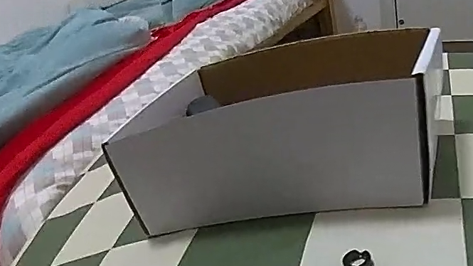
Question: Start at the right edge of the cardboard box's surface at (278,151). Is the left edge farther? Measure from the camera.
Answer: yes

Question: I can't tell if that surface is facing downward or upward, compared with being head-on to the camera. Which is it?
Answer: downward

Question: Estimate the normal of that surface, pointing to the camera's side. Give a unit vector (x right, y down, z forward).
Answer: x=-0.35, y=0.44, z=-0.83

